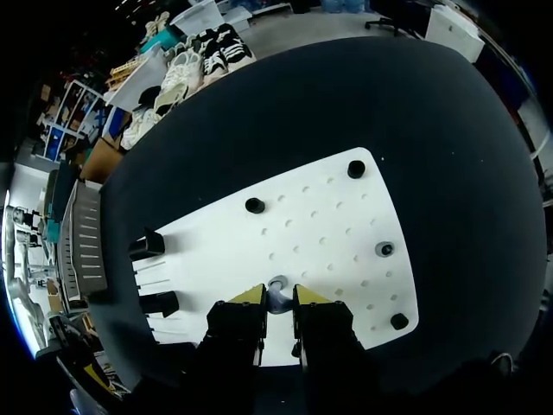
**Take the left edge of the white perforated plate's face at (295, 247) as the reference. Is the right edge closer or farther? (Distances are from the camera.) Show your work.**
Normal (right, down, forward): x=-0.27, y=-0.17, z=-0.95
Result: closer

